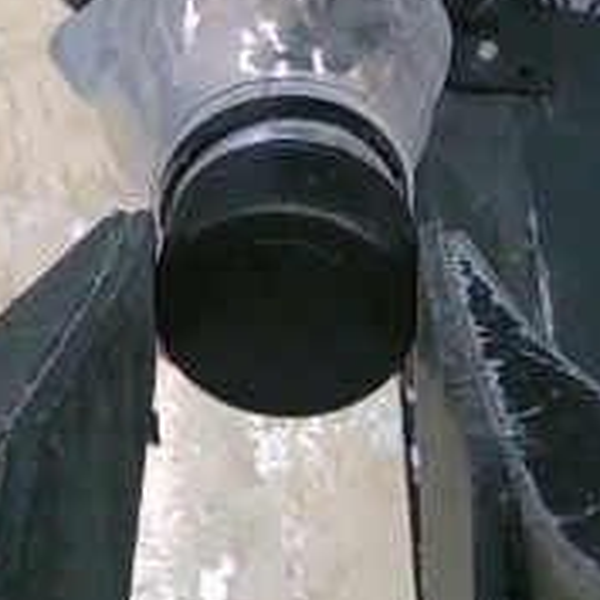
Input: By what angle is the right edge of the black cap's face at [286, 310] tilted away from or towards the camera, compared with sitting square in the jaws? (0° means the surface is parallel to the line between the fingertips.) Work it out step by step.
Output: Normal (right, down, forward): (-0.05, 0.52, -0.85)
Line between the fingertips: (1.00, 0.01, -0.03)
Result: 2° towards
